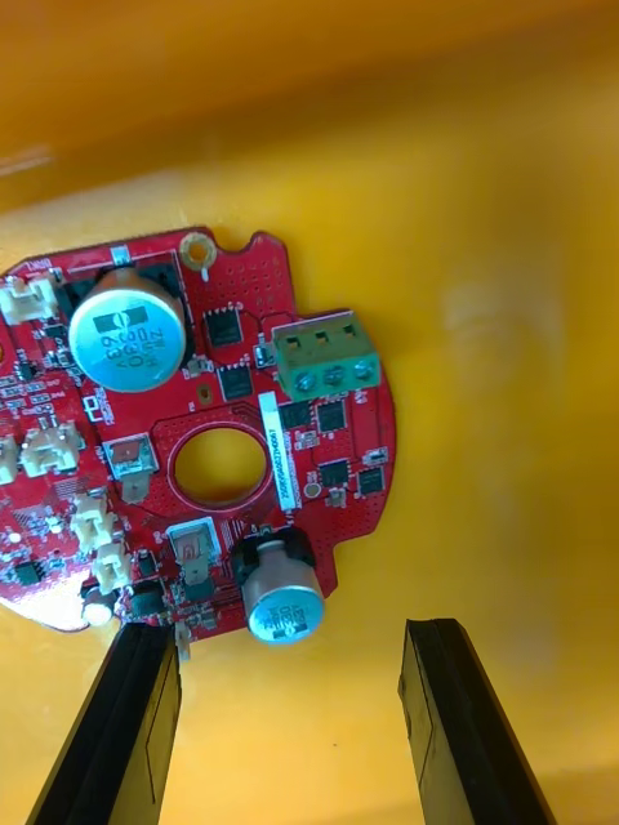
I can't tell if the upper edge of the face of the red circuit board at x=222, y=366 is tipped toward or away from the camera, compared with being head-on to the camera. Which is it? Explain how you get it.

Normal (right, down, forward): [0.22, 0.42, -0.88]
Result: toward the camera

